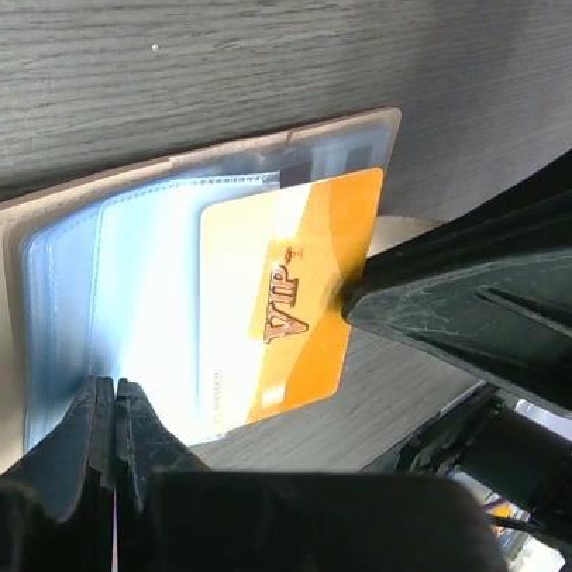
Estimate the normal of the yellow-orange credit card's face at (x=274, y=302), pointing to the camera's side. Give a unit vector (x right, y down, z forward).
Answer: (0.53, 0.48, -0.70)
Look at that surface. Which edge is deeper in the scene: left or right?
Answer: the right edge
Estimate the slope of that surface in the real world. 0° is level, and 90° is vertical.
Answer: 17°
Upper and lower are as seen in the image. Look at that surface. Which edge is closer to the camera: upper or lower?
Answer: the upper edge
